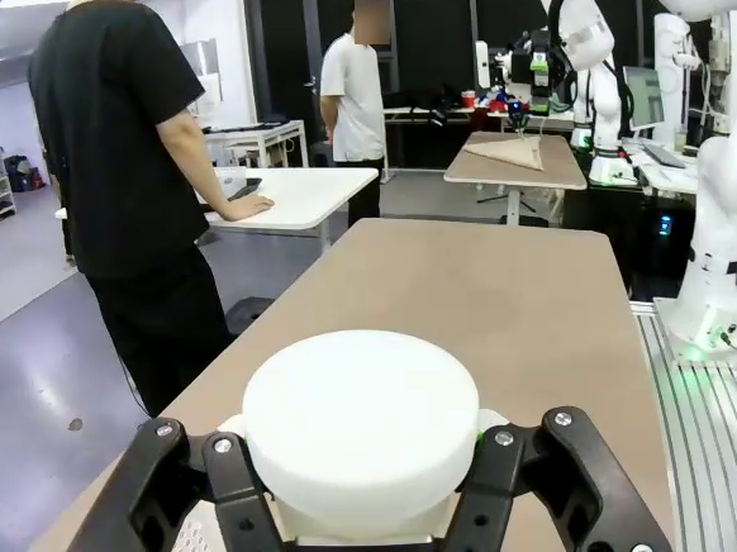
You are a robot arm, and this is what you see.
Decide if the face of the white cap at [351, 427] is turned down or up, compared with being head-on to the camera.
up
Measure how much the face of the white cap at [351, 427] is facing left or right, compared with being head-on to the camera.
6° left
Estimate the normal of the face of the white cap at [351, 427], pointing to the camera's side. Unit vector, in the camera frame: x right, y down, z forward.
x=-0.05, y=-0.87, z=-0.49
